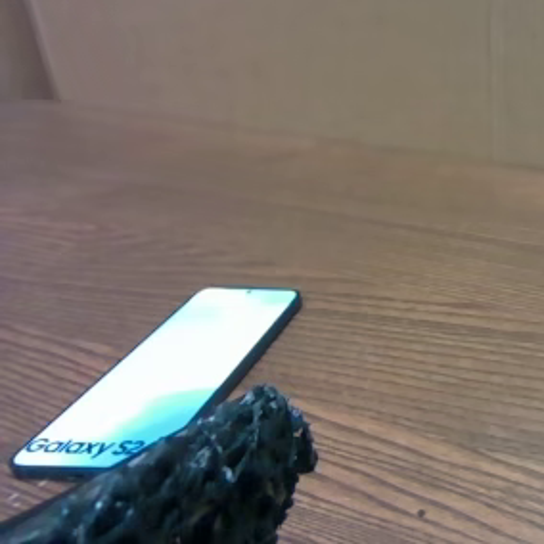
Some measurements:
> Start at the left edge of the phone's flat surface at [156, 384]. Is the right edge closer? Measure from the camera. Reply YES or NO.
YES
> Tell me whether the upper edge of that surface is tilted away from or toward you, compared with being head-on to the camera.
away
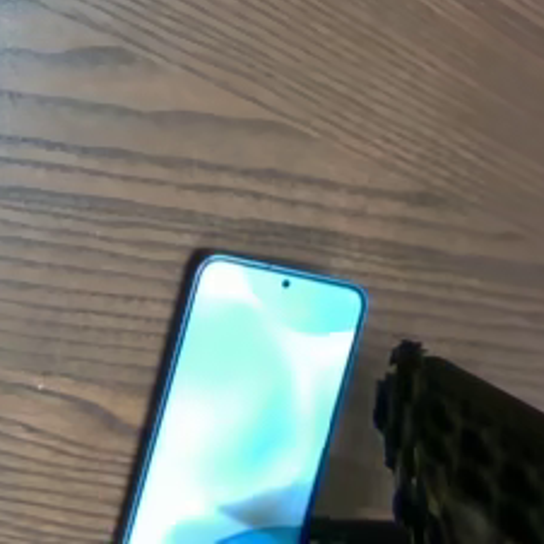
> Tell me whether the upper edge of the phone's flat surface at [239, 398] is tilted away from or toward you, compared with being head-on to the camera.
toward
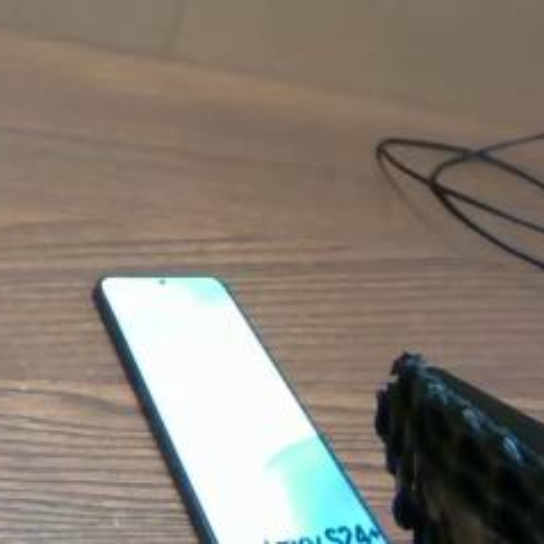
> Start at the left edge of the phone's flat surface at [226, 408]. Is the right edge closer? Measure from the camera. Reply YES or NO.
NO
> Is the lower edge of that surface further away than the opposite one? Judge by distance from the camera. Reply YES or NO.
NO
